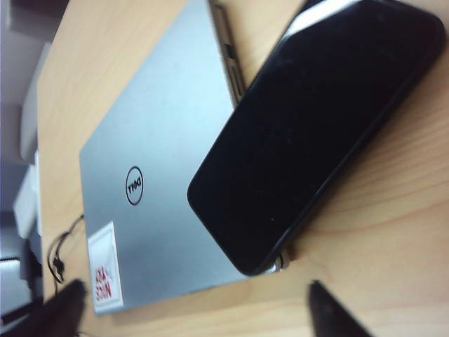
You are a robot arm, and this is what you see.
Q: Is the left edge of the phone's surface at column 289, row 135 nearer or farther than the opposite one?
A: Farther.
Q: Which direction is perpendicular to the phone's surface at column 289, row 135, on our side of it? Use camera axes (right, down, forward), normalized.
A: x=-0.65, y=-0.12, z=-0.75
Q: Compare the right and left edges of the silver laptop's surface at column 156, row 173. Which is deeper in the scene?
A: Left.
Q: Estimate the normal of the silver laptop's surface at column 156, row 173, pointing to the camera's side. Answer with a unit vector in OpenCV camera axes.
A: x=-0.75, y=-0.05, z=-0.65
